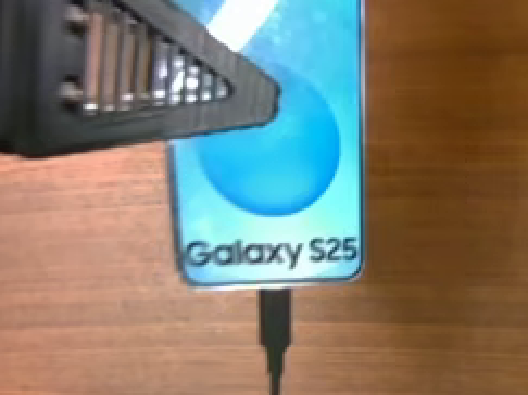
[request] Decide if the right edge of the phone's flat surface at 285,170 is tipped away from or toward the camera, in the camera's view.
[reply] toward
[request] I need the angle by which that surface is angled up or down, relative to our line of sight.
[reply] down by 3 deg
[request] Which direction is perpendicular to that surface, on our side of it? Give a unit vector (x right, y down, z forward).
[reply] (-0.23, 0.09, -0.97)
